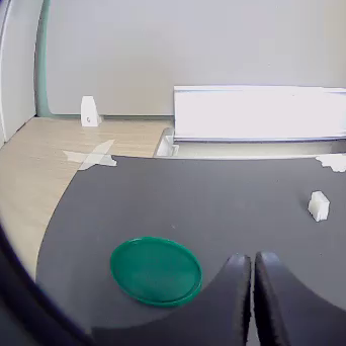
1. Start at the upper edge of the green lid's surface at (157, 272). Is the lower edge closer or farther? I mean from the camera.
closer
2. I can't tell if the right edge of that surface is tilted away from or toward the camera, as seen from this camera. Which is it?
toward
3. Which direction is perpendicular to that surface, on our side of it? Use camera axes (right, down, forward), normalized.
x=-0.09, y=-0.84, z=-0.53
